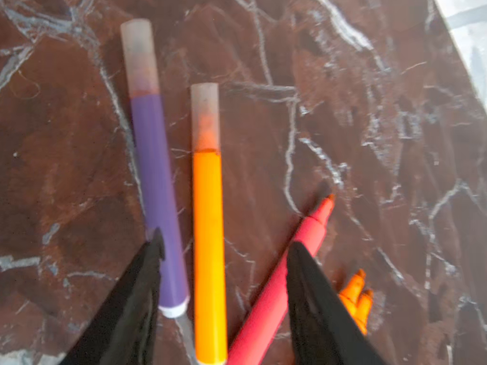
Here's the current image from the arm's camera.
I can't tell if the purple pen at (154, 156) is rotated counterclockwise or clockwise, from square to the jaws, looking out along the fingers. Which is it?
CCW.
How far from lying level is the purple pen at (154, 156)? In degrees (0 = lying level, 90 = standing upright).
2°.
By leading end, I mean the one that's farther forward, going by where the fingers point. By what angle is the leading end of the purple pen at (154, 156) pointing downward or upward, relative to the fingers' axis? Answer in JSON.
{"direction": "up", "degrees": 57}
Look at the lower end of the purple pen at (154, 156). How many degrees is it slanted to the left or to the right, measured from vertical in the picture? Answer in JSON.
{"direction": "right", "degrees": 9}
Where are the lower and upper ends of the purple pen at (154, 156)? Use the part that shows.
(180, 316) and (132, 19)
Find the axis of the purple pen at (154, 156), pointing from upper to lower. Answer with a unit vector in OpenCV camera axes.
[0.19, 0.96, 0.19]
